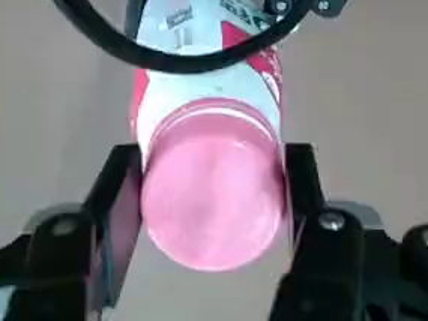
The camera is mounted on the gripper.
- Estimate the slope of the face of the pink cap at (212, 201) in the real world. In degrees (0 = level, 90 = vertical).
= 14 degrees.
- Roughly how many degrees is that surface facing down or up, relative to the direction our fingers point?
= 6 degrees up.
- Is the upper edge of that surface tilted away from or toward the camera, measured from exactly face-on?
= Toward.
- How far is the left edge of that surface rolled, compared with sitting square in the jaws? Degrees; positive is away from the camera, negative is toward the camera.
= -3
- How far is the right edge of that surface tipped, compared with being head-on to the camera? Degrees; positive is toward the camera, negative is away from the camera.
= 1
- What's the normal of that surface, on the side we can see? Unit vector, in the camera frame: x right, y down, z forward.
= [-0.02, 0.33, -0.94]
